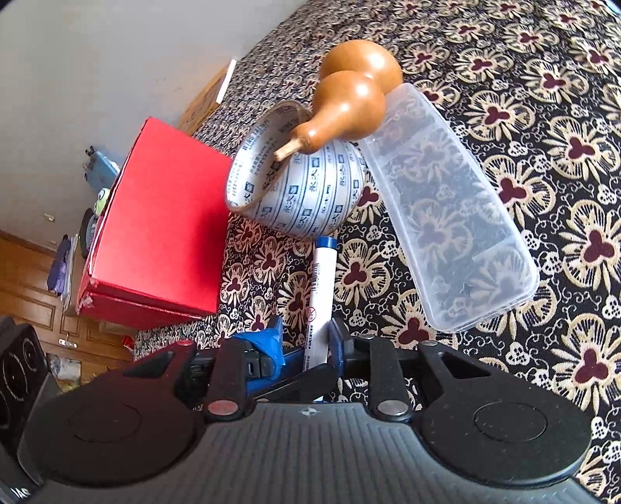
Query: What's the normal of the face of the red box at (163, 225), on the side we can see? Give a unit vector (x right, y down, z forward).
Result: (0.74, -0.28, -0.61)
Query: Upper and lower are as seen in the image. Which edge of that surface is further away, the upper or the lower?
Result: Upper.
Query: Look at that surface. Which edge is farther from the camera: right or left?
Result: Right.
